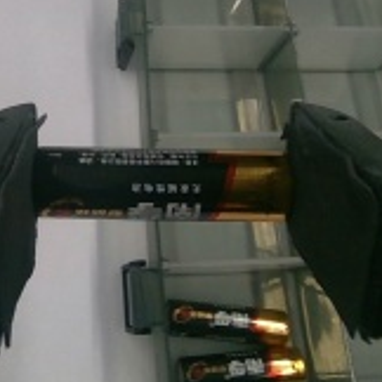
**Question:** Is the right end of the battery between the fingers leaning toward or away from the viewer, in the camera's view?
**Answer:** away from the viewer

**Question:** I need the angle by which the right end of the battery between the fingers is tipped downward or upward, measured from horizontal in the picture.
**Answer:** 2° downward

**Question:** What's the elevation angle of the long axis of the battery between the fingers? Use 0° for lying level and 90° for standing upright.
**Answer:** 1°

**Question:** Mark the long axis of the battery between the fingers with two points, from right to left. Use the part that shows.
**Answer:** <291, 189> and <34, 181>

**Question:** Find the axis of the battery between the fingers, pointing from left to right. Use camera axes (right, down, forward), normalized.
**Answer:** (0.98, 0.02, 0.20)

